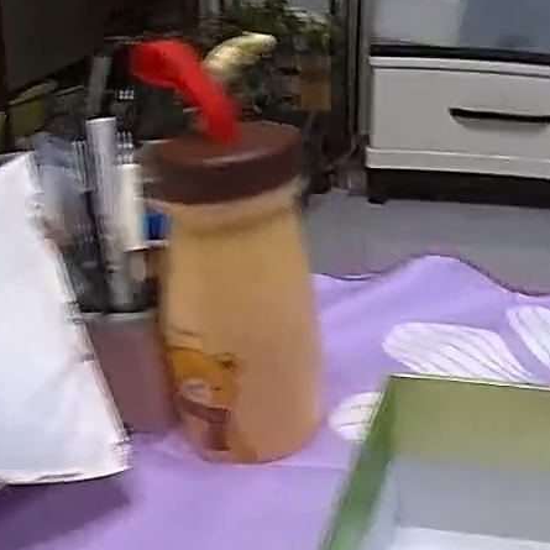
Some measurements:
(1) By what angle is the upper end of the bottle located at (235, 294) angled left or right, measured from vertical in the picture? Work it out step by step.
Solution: Ends: upper (227, 125); lower (254, 464)
Result: Left by 5°
